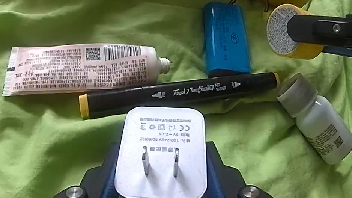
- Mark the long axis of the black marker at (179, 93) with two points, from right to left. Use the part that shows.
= (278, 80) and (79, 106)
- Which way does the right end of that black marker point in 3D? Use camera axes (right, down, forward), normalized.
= (0.93, -0.13, 0.35)
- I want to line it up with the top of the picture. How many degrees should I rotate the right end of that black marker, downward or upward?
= Turn it 8° downward
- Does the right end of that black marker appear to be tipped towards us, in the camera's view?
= No
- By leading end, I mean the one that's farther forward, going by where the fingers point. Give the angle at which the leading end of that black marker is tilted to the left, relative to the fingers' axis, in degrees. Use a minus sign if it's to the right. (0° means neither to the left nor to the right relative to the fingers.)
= -72
